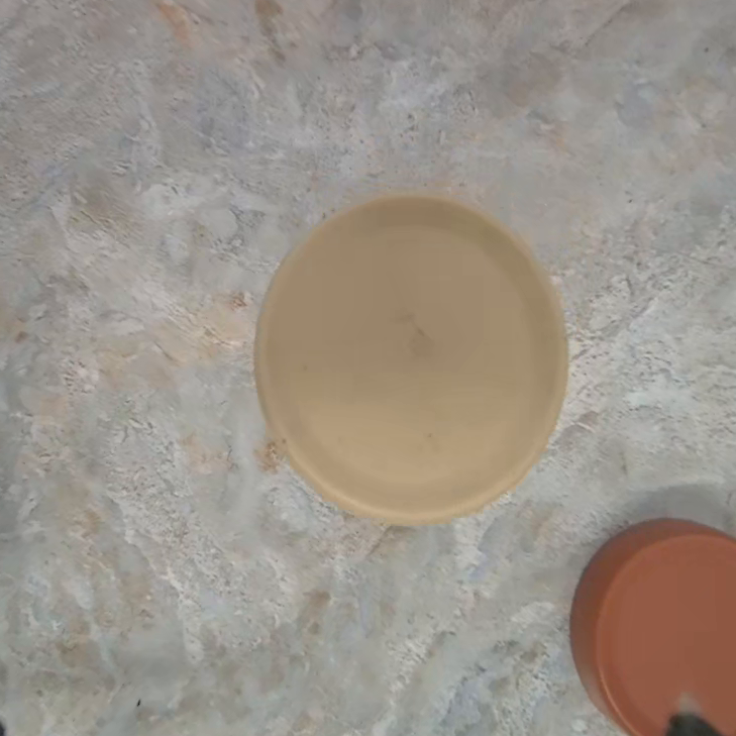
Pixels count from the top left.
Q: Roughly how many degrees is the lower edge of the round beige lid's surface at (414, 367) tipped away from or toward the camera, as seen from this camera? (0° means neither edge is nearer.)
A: 4 degrees toward
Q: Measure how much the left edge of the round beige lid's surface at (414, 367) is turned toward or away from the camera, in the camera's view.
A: 6 degrees toward
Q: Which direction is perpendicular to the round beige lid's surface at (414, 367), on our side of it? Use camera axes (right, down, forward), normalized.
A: (0.04, -0.07, -1.00)
